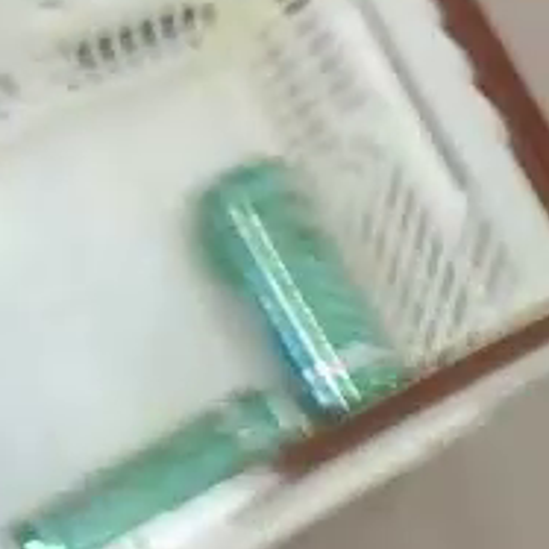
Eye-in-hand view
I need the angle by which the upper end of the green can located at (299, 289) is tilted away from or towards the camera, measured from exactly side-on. 14 degrees away
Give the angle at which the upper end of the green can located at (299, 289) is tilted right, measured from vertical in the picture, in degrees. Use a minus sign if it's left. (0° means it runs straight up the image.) -32
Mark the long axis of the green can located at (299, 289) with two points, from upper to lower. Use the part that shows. (227, 173) and (373, 404)
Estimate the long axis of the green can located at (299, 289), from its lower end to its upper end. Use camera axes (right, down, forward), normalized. x=-0.53, y=-0.81, z=0.26
